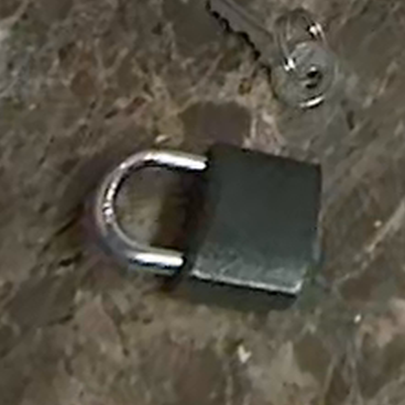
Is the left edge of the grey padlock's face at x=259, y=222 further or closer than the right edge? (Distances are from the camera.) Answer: Closer
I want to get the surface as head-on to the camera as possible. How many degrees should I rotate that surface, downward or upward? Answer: Turn it downward by 25°
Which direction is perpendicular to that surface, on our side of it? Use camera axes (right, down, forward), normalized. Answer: [0.40, -0.38, -0.83]
